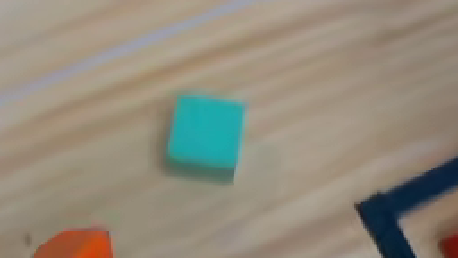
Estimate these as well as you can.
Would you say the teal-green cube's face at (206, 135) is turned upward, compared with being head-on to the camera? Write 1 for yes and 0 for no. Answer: 1
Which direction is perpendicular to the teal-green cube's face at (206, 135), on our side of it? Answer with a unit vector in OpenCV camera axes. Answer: [0.05, -0.33, -0.94]
